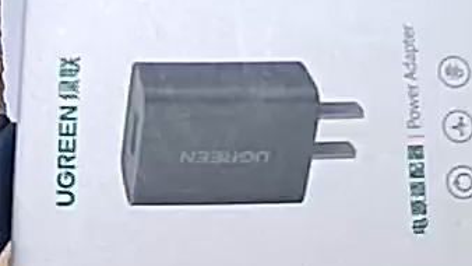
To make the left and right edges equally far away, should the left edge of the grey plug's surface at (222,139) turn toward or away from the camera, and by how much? turn it 1° away from the camera
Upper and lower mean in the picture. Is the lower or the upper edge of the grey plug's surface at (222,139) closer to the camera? lower
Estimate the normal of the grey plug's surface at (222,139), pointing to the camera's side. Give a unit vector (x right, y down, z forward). (0.02, -0.27, -0.96)
